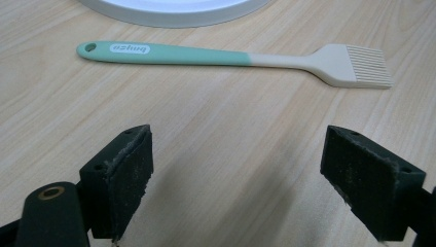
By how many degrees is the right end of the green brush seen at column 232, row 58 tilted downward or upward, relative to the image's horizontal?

Down by 3°

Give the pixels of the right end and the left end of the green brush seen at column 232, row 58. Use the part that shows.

column 397, row 68 and column 76, row 49

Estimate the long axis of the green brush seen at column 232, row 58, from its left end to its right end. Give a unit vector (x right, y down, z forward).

x=1.00, y=0.04, z=0.06

